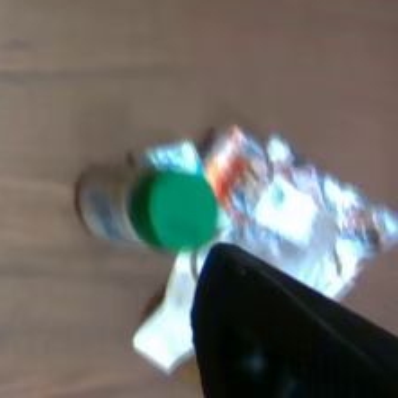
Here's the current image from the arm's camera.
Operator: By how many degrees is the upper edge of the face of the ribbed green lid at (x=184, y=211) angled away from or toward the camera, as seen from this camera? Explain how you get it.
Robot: Normal (right, down, forward): x=0.72, y=0.08, z=-0.69
Result: toward by 8°
